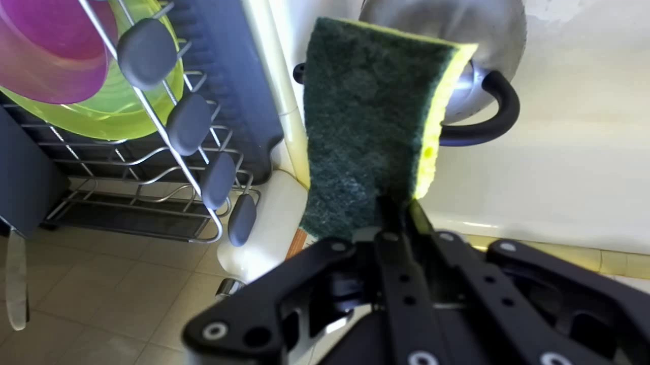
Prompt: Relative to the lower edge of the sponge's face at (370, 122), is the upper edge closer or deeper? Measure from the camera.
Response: closer

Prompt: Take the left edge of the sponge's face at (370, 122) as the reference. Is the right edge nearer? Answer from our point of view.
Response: yes

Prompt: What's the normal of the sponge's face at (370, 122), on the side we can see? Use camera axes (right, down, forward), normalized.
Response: [-0.49, 0.43, -0.76]

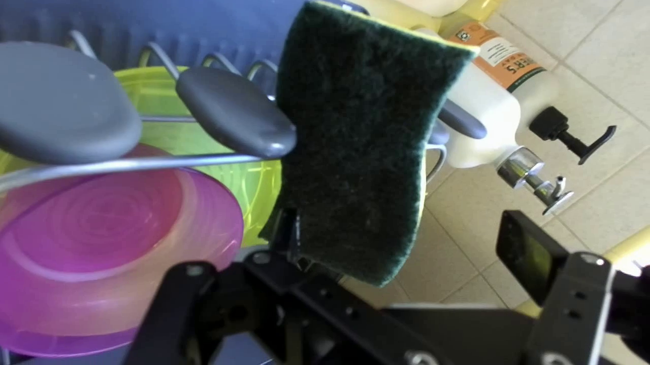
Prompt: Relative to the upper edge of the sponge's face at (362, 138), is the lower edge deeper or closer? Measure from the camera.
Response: deeper

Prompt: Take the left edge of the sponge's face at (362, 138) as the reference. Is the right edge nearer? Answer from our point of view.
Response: yes

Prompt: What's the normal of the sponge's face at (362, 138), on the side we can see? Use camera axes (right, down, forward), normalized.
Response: [-0.33, 0.44, -0.83]

